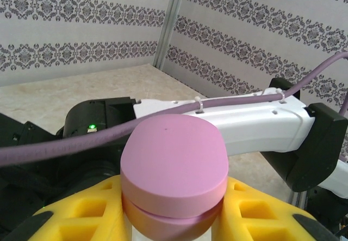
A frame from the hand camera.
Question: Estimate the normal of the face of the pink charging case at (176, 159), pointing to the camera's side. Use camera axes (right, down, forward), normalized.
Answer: [0.04, -0.84, -0.55]

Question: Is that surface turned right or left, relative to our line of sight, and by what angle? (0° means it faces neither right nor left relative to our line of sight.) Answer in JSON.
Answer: {"direction": "right", "degrees": 5}

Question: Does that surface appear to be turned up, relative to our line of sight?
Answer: Yes.

